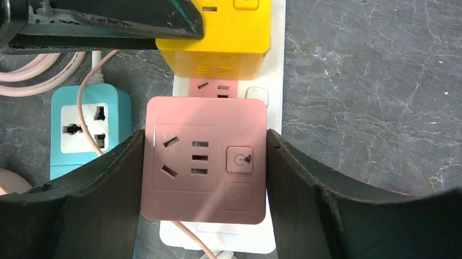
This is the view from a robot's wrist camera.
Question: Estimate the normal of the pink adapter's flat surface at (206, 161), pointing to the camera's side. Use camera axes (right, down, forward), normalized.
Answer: (0.06, -0.06, -1.00)

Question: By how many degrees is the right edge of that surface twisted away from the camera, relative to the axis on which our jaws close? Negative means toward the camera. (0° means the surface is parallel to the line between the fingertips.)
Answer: -1

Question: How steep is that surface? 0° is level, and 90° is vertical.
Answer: 0 degrees

